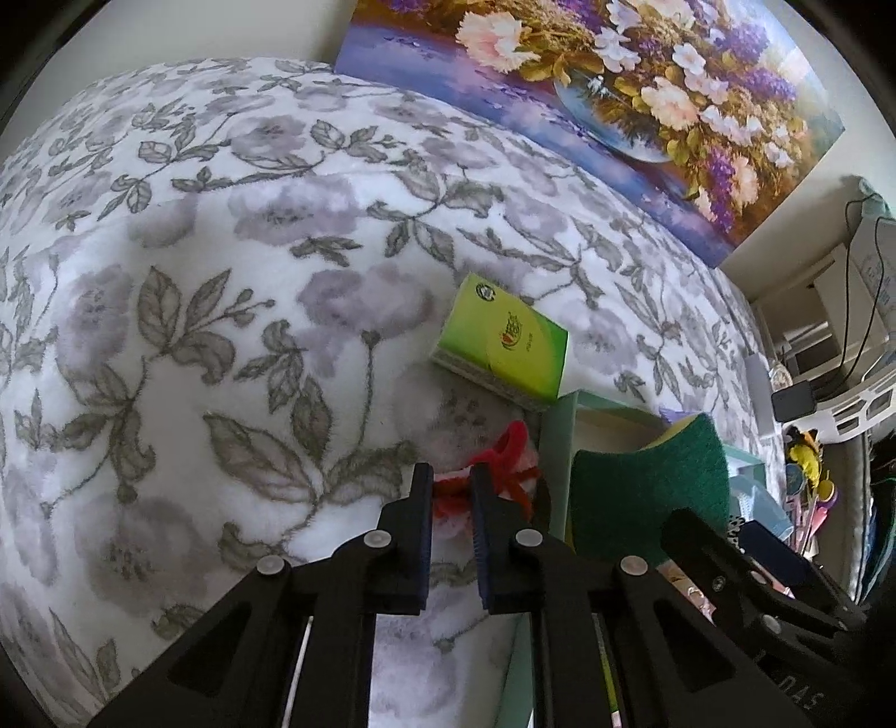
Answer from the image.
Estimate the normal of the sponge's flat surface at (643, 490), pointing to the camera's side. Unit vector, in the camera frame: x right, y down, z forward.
x=-0.01, y=-0.31, z=-0.95
